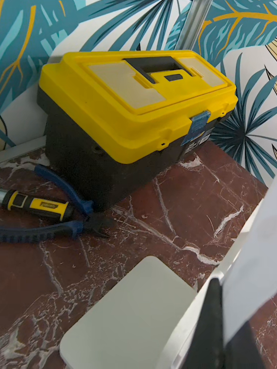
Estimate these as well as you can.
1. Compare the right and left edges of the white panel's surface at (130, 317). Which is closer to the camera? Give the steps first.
Normal (right, down, forward): [0.29, -0.61, -0.74]
Result: The left edge
